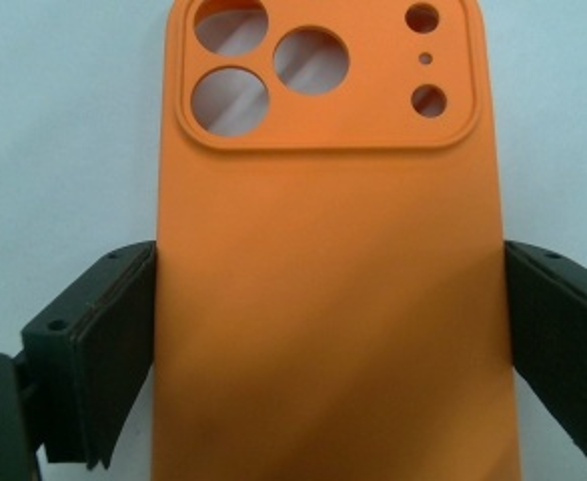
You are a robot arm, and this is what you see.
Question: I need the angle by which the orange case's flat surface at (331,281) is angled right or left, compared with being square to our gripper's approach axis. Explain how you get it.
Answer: Normal (right, down, forward): x=0.03, y=-0.13, z=-0.99
Fingers: x=-0.02, y=-0.30, z=0.95
Result: 0°

